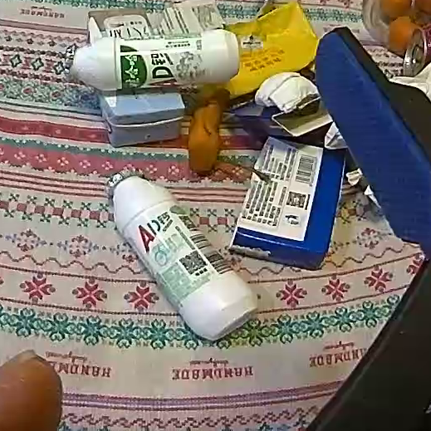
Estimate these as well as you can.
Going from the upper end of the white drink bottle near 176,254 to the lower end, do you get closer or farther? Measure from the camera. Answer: closer
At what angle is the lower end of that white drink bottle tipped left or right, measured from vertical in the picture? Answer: 38° right
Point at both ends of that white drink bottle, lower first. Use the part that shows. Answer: 237,328 and 117,176
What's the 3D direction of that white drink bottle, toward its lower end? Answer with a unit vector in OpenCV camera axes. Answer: (0.60, 0.71, -0.37)
